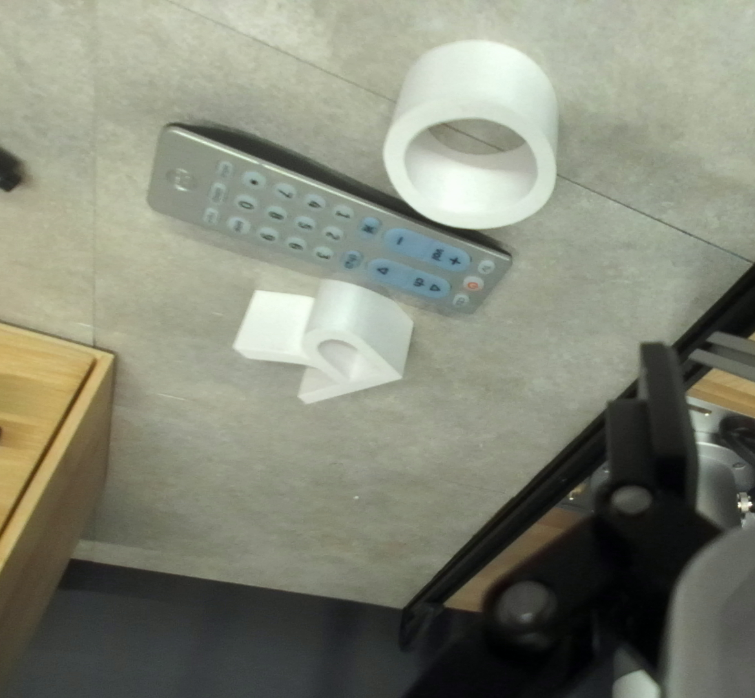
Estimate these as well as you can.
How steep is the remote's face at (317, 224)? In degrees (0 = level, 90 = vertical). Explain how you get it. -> Normal (right, down, forward): (-0.11, 0.79, -0.60)
Up: (-0.18, 0.78, -0.60)
Result: 4 deg
